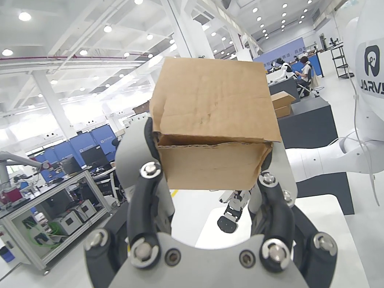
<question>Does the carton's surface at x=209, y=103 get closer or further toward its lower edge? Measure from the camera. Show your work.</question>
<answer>Normal (right, down, forward): [-0.06, -0.49, -0.87]
Result: closer</answer>
